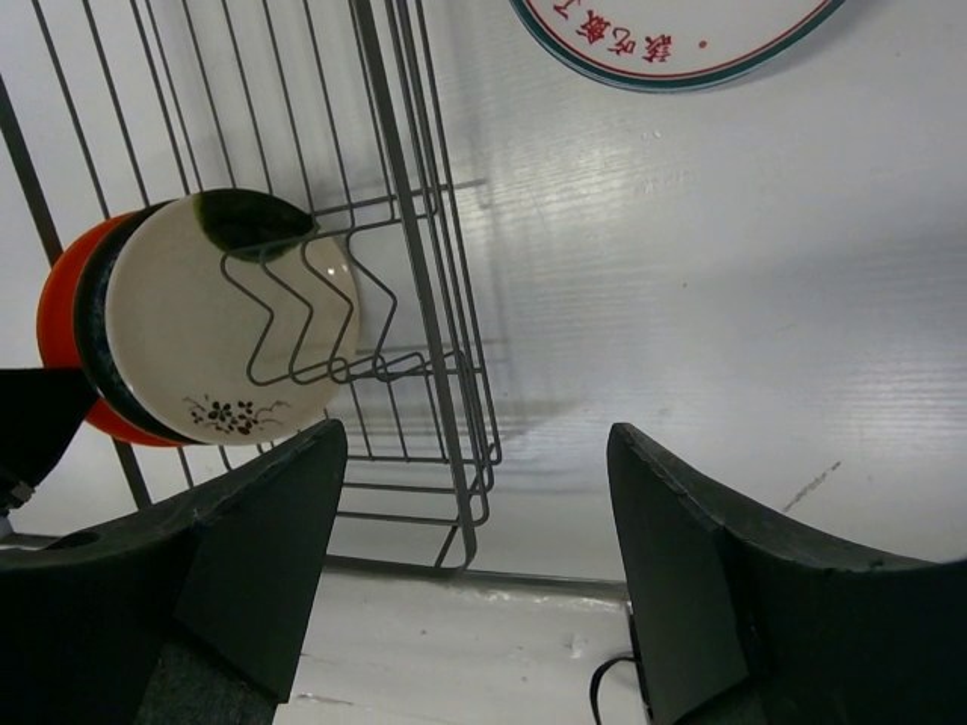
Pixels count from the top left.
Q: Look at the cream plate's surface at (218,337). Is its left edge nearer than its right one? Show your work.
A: Normal (right, down, forward): x=0.69, y=0.08, z=-0.72
Result: Yes.
